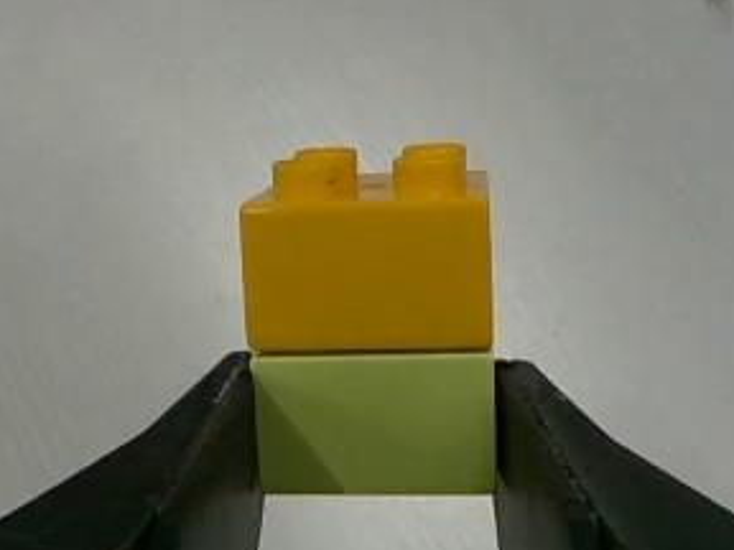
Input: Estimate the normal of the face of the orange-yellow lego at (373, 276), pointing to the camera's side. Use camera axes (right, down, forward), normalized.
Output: (-0.10, 0.19, -0.98)
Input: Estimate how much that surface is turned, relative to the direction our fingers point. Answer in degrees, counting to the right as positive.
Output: -5
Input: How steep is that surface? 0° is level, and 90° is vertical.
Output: 39 degrees
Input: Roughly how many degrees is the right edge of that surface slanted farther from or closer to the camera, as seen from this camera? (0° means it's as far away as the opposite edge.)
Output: Closer by 5 degrees
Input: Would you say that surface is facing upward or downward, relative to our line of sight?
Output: Down
